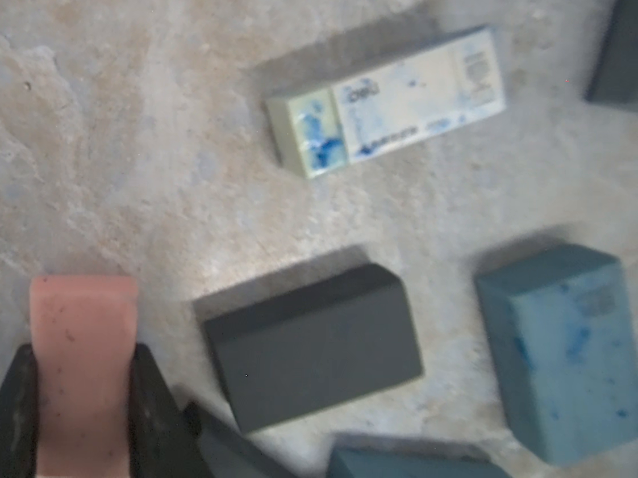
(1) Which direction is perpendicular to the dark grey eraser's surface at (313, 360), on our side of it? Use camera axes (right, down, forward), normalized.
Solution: x=0.51, y=0.33, z=-0.80
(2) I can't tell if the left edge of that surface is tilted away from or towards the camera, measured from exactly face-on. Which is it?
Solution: Towards
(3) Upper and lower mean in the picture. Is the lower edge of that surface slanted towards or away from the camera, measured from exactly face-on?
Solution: Away
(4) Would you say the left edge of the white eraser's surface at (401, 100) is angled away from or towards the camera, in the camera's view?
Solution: Towards
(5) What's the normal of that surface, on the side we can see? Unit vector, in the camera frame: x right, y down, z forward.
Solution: x=0.49, y=0.34, z=-0.81
